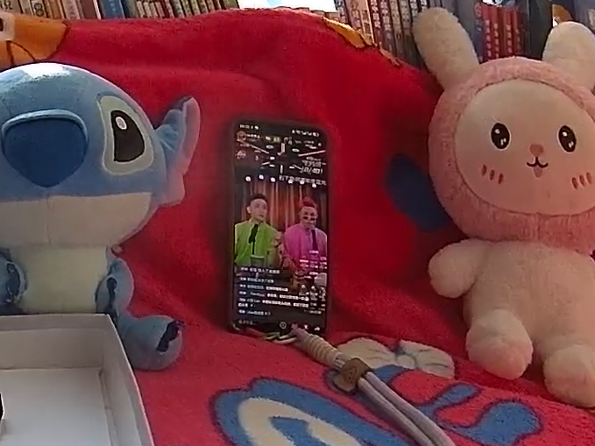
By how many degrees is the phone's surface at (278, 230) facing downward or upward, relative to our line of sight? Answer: 10° up.
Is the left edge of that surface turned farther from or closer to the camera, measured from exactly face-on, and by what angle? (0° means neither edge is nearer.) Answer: 12° closer.
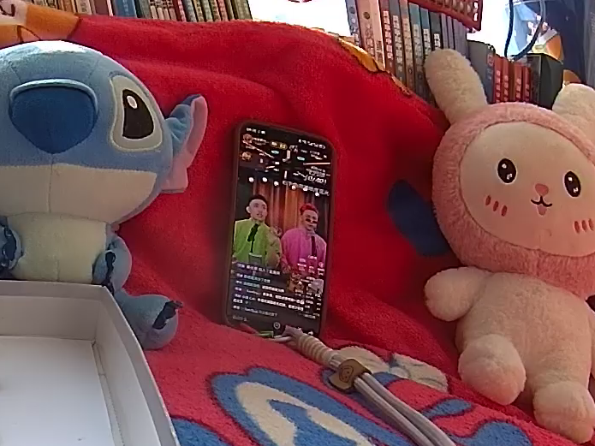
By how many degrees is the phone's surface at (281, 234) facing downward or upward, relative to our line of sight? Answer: 12° up.
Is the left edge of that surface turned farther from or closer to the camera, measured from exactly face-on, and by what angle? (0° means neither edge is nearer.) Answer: 16° closer.
